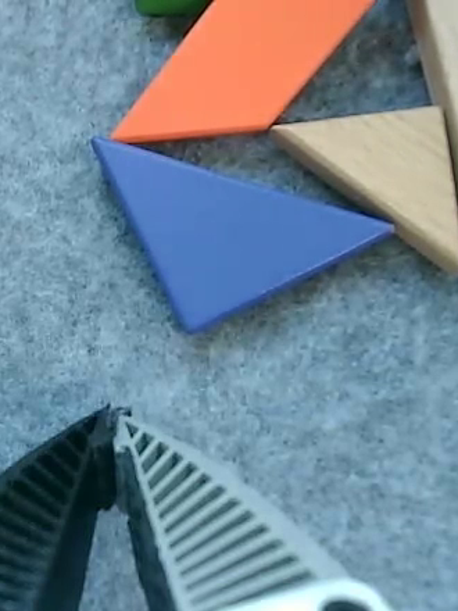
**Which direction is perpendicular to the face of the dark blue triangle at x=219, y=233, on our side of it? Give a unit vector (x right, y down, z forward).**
[0.03, -0.13, -0.99]

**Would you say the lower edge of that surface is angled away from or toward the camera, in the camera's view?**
toward

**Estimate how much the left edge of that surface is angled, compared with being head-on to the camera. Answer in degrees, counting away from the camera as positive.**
-1

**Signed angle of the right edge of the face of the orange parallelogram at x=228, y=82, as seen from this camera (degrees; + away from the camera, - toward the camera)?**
1

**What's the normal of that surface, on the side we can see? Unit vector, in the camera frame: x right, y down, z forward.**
[0.03, 0.14, -0.99]

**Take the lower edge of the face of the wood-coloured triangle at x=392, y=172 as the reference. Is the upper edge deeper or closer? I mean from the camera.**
deeper

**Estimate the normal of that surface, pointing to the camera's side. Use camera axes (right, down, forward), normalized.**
[0.02, -0.13, -0.99]

